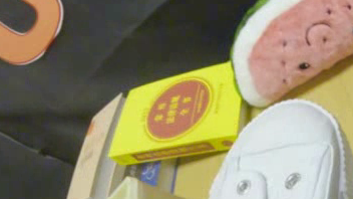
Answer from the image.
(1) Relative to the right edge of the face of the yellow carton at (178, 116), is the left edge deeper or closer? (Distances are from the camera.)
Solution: Deeper
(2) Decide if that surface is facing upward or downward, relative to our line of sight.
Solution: Upward
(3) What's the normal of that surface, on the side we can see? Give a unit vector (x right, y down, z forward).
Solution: [-0.55, -0.55, -0.63]
